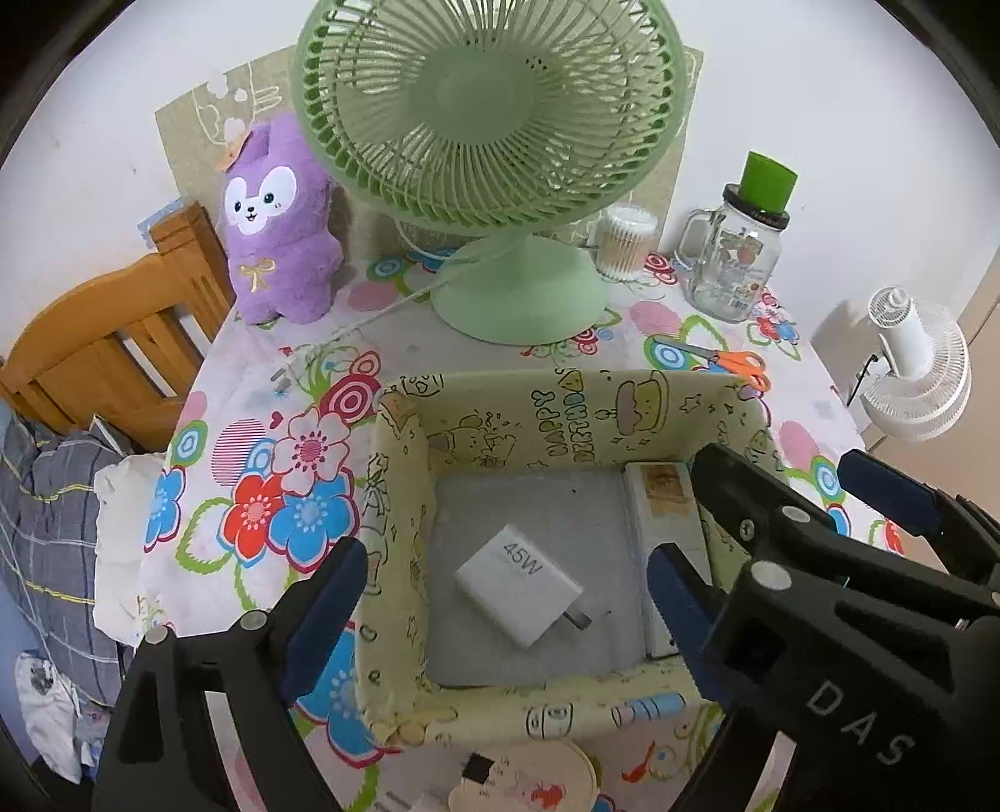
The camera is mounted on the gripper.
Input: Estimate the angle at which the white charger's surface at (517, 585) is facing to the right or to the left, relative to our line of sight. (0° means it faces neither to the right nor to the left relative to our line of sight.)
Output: 1 deg left.
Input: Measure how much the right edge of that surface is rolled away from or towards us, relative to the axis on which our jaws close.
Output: 3 deg towards.
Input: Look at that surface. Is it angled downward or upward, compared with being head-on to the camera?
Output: Up.
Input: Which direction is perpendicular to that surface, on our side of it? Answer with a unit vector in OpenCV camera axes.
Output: (-0.05, -0.58, -0.81)
